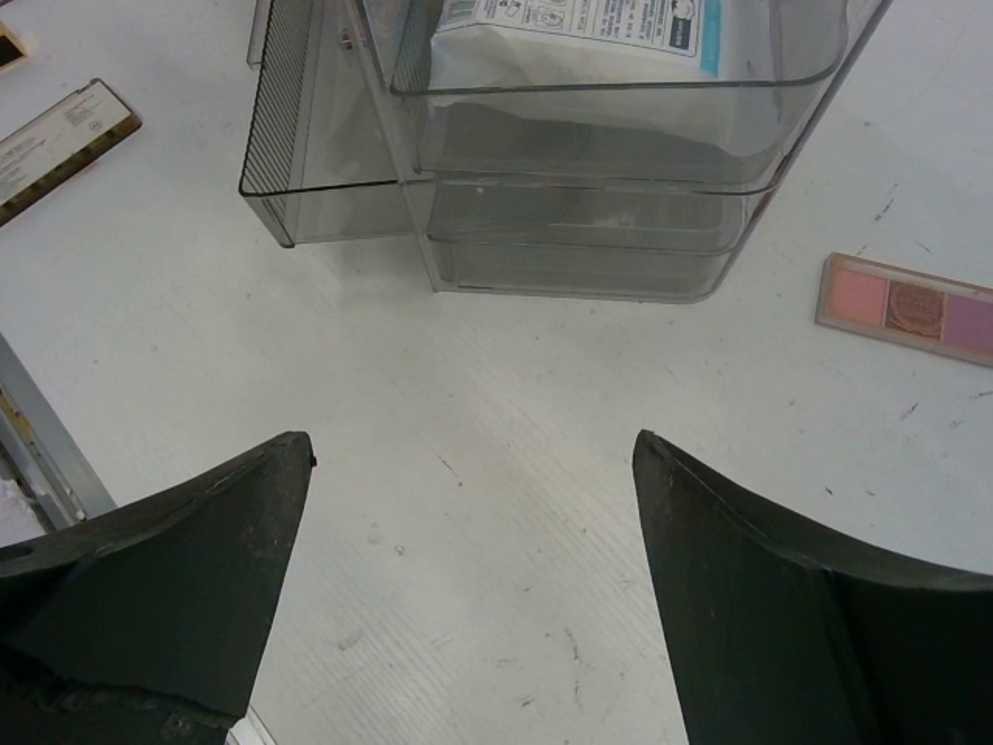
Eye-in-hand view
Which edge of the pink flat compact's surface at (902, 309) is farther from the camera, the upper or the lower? the upper edge
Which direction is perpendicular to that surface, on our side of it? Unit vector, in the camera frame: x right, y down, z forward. (-0.06, -0.33, -0.94)
